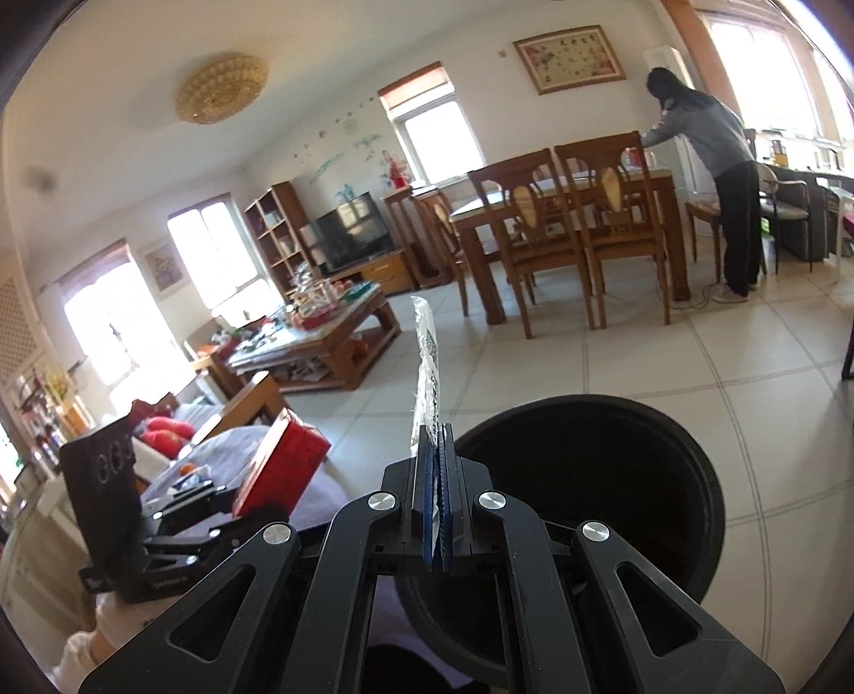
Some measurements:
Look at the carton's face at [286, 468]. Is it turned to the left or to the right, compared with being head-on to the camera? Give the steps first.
Normal (right, down, forward): (0.53, 0.02, -0.84)
Result: right
